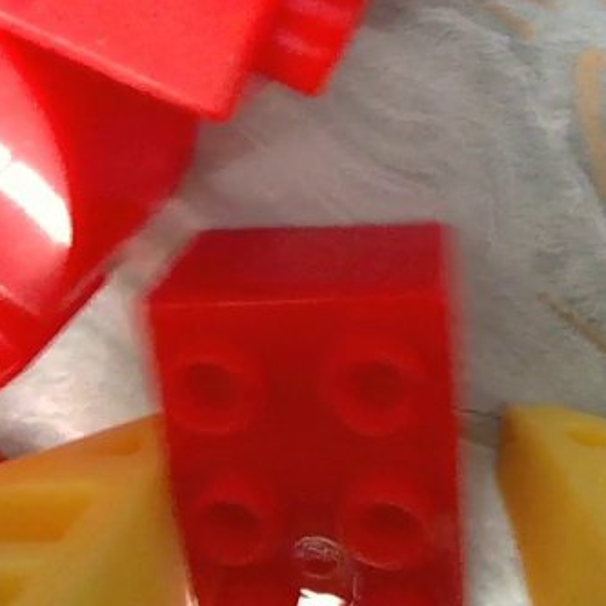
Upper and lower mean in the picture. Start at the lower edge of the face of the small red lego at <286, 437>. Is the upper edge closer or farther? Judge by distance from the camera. Closer
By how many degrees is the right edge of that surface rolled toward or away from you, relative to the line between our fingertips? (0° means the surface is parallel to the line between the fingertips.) Toward me by 7°
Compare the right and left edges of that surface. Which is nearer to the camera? The right edge
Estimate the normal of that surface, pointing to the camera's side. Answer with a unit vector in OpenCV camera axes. (-0.18, 0.45, -0.87)
